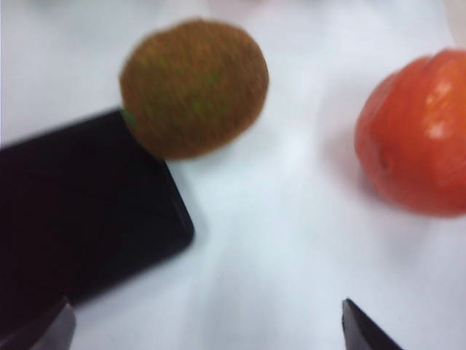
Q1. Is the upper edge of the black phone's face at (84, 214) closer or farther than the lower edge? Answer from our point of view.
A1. farther

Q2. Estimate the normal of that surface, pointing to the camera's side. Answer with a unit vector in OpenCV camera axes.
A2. x=0.12, y=-0.33, z=-0.94

